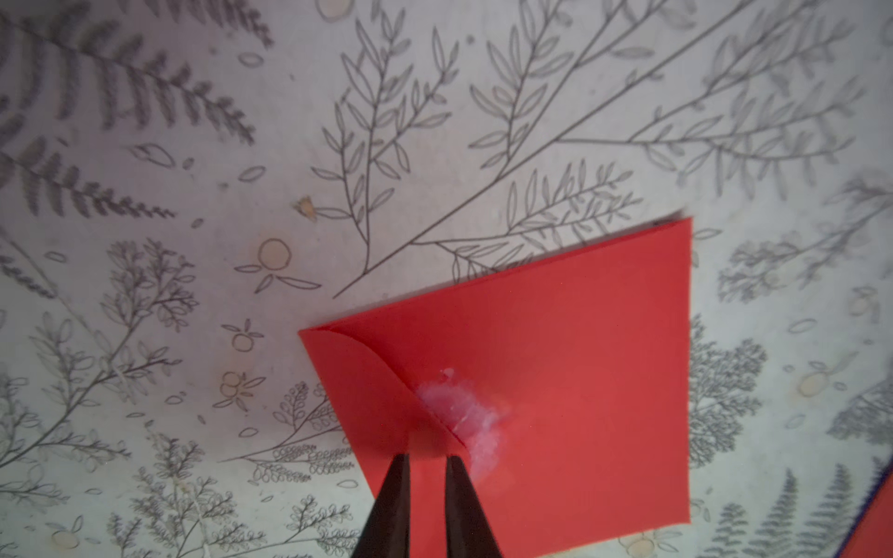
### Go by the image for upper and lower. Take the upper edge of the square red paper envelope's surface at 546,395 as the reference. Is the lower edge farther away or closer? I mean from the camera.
farther away

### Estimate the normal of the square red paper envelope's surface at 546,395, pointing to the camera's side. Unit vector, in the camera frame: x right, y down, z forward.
(0.07, 0.30, -0.95)

